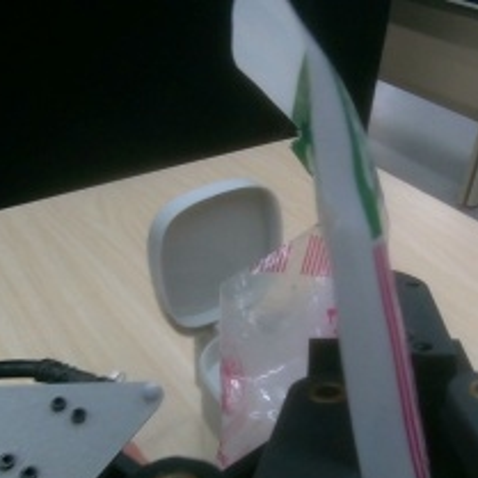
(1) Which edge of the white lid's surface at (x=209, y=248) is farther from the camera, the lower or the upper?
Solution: The lower edge.
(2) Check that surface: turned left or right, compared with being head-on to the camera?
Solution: Right.
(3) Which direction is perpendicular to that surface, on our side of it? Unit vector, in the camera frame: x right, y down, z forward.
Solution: [0.61, 0.45, -0.65]
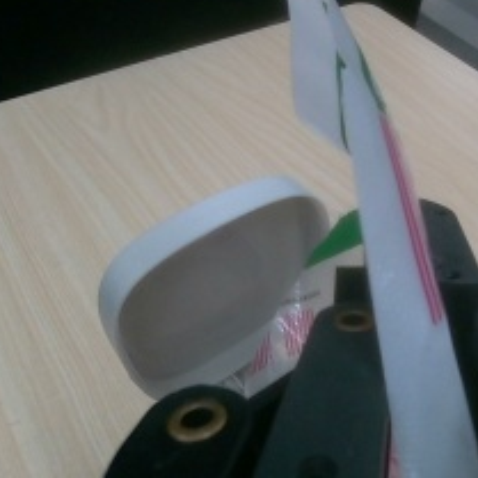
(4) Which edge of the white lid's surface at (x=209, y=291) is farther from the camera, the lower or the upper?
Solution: The lower edge.
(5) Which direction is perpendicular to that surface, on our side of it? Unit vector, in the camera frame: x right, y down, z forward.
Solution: [0.57, 0.63, -0.53]
